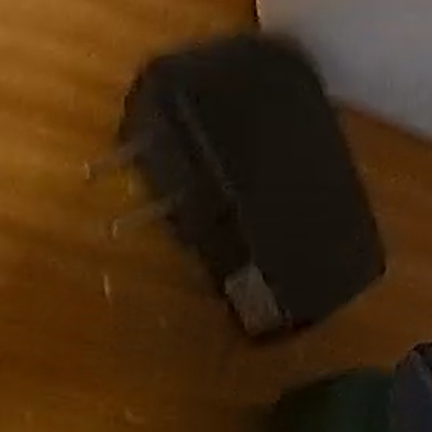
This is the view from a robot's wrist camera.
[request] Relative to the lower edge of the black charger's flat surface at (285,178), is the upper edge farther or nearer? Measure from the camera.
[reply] farther
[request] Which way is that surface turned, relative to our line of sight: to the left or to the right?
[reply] to the right
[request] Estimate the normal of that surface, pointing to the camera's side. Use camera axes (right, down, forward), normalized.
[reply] [0.42, -0.27, -0.87]
